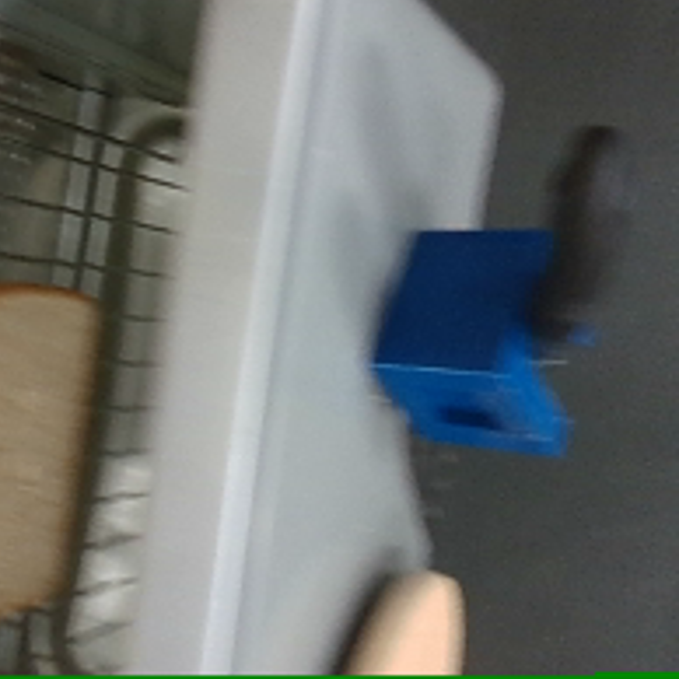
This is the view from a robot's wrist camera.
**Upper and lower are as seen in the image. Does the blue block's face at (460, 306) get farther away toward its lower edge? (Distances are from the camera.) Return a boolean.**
false

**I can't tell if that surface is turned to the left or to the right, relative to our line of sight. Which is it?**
left

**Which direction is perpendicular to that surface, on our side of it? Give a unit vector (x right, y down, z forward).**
x=-0.42, y=-0.55, z=-0.72

